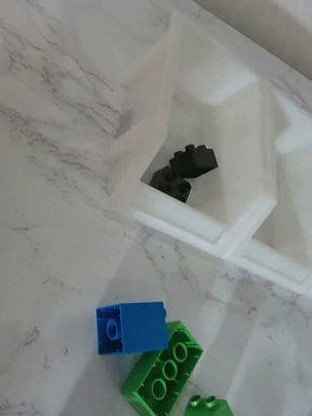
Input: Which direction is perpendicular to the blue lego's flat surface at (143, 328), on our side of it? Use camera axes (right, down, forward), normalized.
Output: (0.63, -0.28, -0.73)
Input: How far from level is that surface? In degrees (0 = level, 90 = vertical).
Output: 0 degrees
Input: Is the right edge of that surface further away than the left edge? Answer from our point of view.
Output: yes
